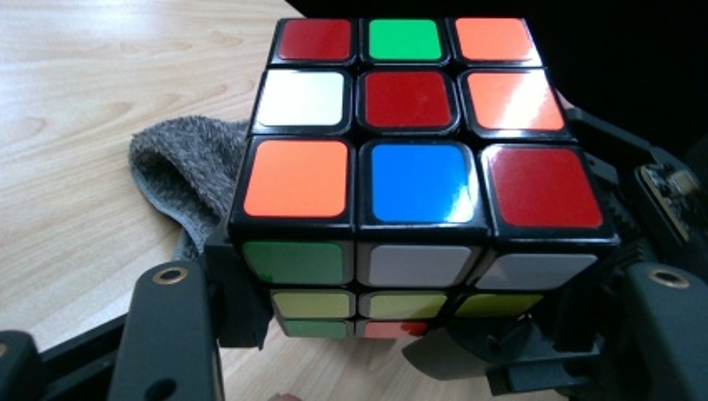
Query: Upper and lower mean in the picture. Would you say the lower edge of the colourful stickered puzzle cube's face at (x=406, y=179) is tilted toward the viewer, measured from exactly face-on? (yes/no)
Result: Yes
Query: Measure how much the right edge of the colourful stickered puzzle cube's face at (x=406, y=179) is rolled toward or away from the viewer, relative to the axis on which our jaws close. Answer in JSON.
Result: {"direction": "toward", "degrees": 1}
